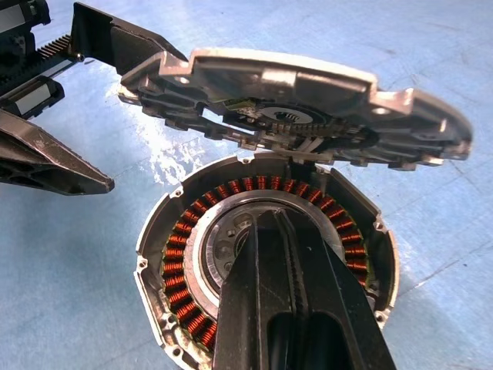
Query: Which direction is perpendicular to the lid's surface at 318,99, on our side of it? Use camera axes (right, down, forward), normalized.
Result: (-0.24, 0.97, -0.05)
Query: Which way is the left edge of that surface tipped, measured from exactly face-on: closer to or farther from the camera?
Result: farther
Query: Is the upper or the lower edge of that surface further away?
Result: lower
